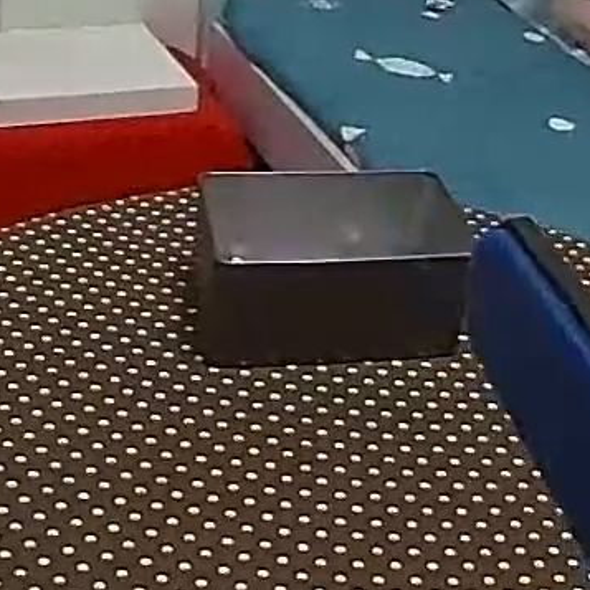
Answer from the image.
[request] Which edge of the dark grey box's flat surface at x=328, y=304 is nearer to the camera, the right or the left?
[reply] the left edge
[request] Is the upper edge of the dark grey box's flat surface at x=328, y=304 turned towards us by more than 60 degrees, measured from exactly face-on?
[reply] no
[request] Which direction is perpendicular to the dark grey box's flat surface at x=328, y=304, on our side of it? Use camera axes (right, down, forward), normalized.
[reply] (0.17, 0.58, -0.80)
